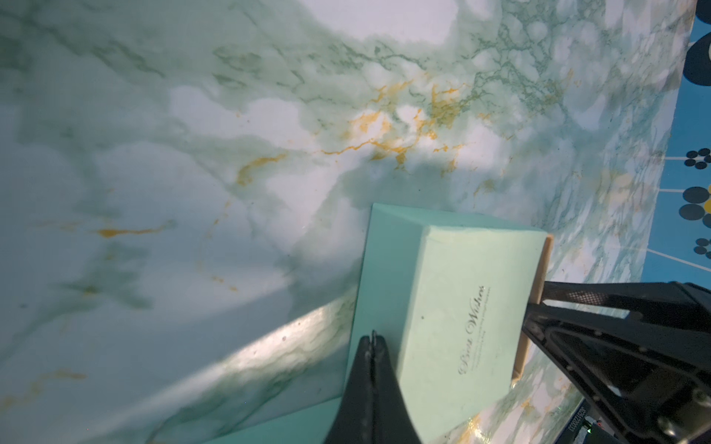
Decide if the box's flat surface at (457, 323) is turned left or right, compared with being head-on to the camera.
right

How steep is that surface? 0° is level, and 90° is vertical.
1 degree

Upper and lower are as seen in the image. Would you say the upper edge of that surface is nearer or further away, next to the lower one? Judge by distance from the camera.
nearer

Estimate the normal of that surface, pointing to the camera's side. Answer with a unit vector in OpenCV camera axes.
x=0.49, y=0.20, z=-0.85

